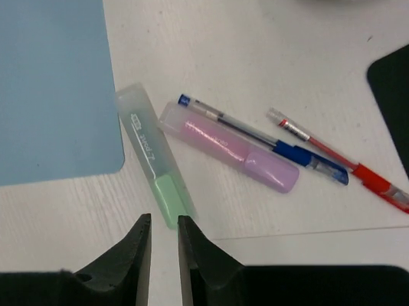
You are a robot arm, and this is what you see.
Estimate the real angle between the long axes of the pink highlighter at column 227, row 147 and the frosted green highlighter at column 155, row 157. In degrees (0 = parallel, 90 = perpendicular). 38°
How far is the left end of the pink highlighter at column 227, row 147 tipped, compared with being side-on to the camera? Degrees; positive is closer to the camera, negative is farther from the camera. 7
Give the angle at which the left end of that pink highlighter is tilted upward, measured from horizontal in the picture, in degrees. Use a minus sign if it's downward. 28
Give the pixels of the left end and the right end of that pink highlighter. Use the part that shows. column 162, row 112 and column 295, row 183
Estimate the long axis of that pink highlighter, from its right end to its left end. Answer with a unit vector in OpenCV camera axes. (-0.88, -0.47, -0.06)
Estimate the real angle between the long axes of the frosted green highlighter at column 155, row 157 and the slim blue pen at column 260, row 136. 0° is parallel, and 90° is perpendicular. 41°
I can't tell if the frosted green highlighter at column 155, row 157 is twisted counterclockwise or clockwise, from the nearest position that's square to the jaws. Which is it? CCW
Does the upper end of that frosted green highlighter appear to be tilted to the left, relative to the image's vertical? Yes
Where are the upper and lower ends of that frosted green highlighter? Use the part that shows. column 125, row 88 and column 185, row 224
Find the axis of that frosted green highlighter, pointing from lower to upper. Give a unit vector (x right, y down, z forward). (-0.40, -0.92, -0.03)
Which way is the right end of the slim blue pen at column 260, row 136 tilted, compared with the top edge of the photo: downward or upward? Down
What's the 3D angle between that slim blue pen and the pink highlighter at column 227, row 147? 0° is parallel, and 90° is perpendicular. 3°
